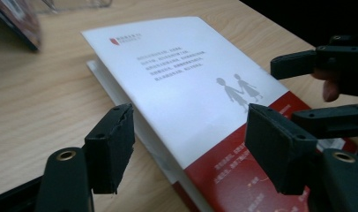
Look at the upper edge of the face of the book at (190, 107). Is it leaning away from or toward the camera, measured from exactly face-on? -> away from the camera
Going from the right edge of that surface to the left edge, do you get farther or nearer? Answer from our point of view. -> nearer
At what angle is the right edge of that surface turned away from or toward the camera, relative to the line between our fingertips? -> 13° away from the camera
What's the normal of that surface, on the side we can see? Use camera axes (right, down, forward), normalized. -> [0.26, -0.61, -0.75]
